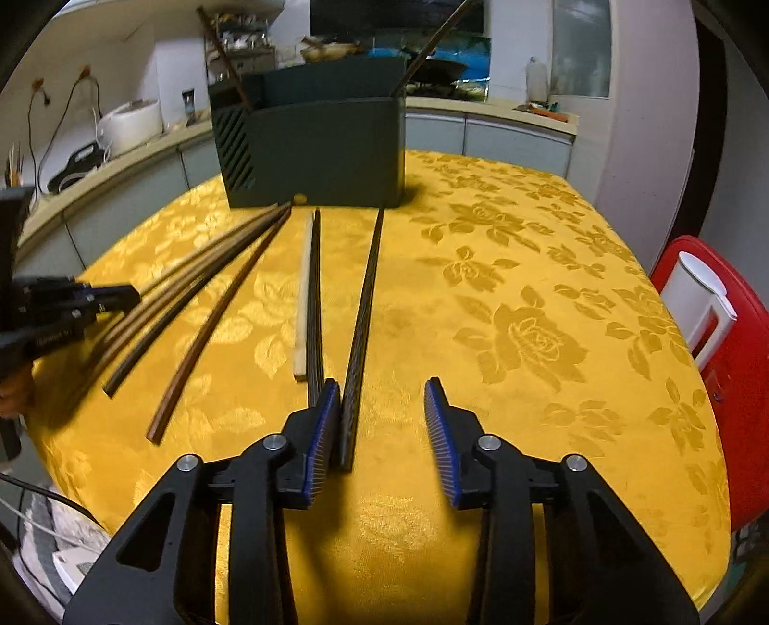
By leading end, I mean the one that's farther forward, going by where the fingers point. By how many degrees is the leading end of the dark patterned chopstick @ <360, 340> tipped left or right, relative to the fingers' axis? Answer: right by 4 degrees
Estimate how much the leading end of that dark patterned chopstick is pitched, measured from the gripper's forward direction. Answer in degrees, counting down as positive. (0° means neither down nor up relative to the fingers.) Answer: -28
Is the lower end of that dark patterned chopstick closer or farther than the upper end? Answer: closer
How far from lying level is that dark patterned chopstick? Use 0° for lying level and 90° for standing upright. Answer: 1 degree
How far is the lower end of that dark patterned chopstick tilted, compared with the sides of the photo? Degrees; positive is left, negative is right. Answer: 8
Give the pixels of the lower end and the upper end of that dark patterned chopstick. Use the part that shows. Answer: <342, 470> and <381, 209>
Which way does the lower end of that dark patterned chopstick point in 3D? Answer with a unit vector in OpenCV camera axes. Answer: [-0.05, 0.67, -0.74]
